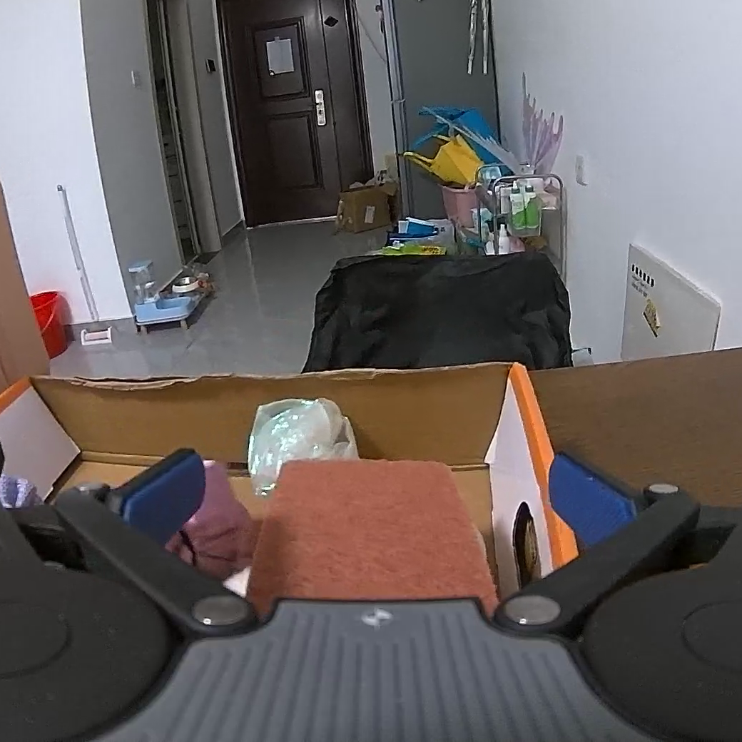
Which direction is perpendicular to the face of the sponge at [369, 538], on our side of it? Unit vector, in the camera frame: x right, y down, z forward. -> x=-0.01, y=-0.96, z=-0.28
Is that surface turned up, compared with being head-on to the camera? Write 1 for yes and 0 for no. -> 1
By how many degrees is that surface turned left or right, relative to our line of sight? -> left by 1°
